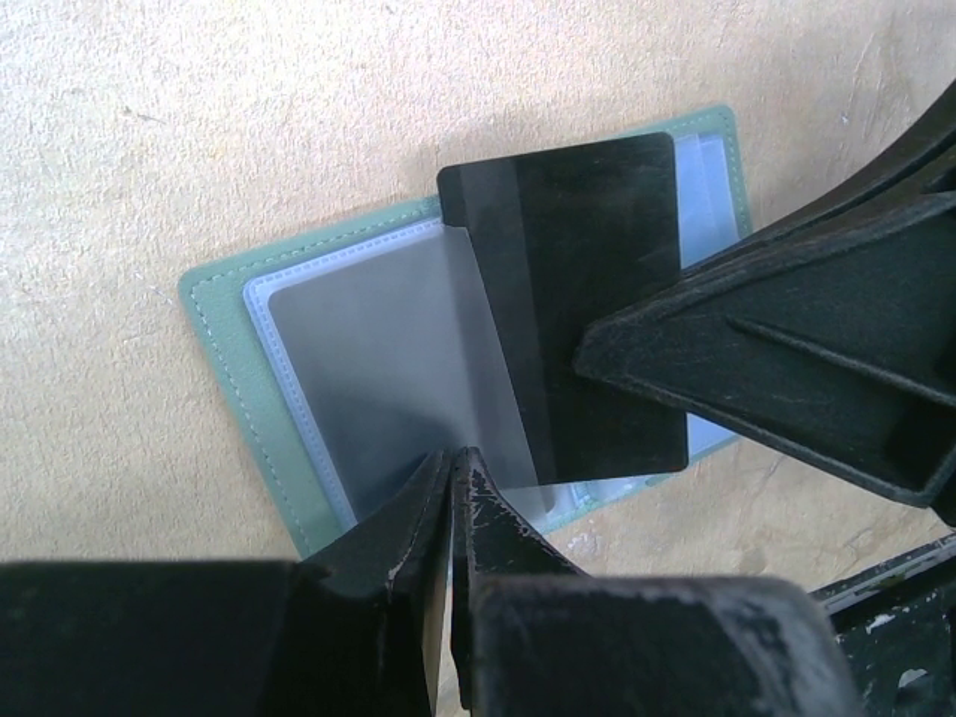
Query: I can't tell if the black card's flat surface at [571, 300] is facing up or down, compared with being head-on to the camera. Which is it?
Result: Down.
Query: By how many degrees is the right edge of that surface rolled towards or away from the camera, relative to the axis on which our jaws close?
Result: Towards the camera by 5°.
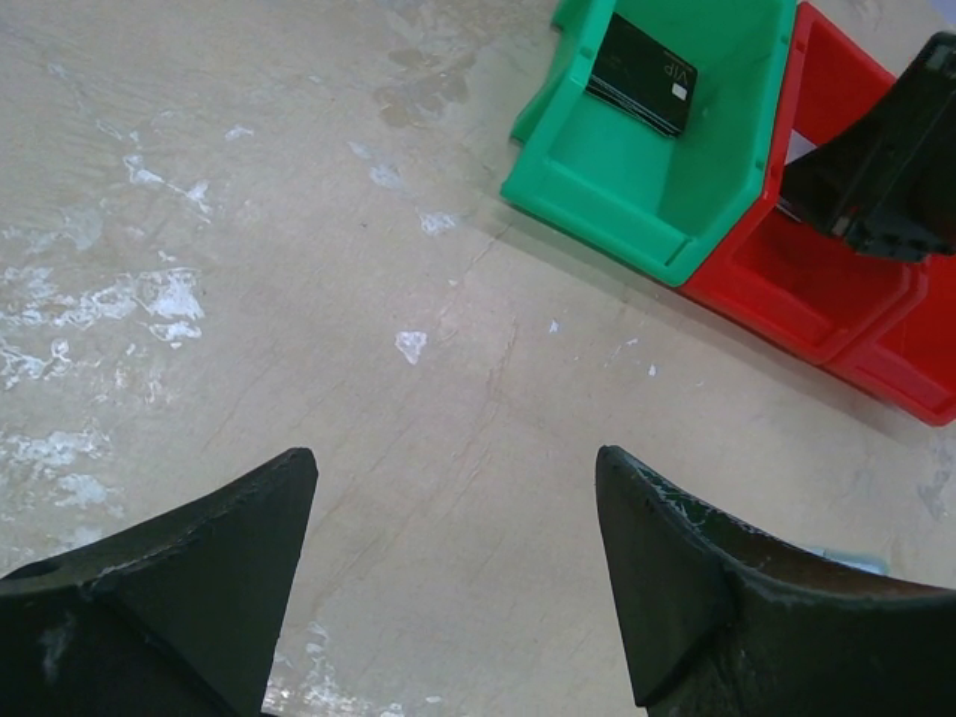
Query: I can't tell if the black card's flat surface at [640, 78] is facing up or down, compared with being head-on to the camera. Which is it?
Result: Up.
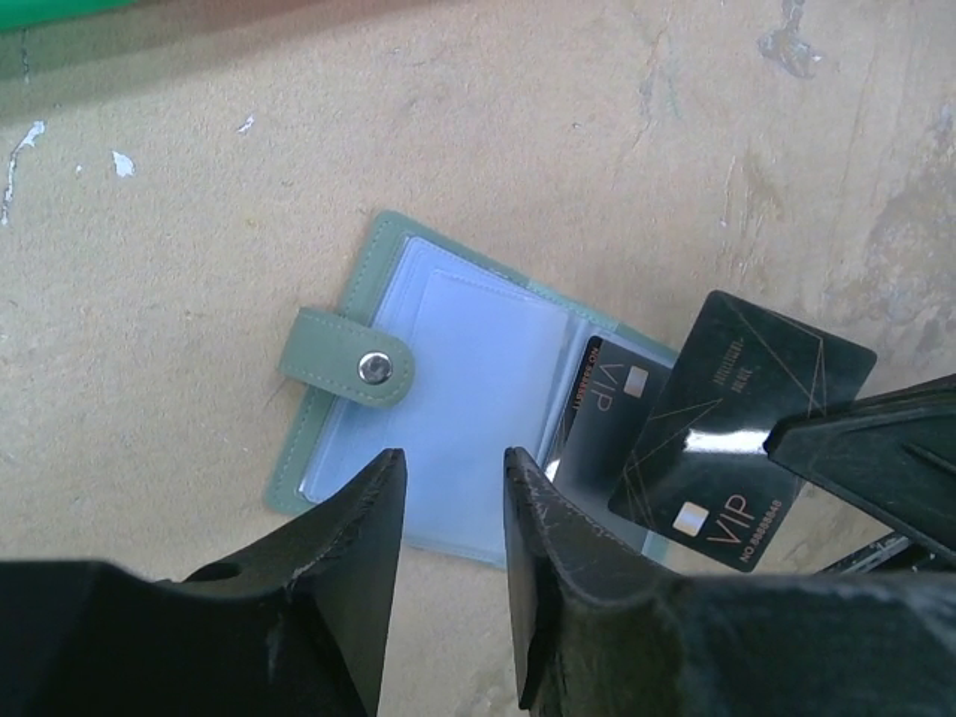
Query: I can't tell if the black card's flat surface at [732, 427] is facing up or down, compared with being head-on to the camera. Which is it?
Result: Down.
